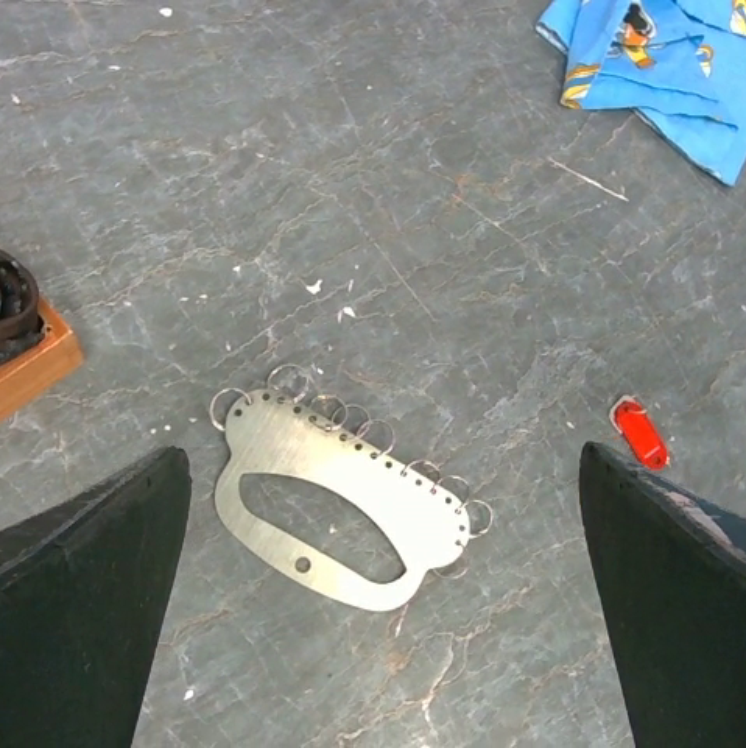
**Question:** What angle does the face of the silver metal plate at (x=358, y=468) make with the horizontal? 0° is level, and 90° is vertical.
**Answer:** 4°

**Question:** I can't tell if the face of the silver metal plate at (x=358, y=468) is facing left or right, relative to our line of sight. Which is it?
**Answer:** Right

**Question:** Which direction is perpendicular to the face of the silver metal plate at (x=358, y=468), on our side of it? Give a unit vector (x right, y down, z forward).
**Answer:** x=0.23, y=-0.23, z=-0.95

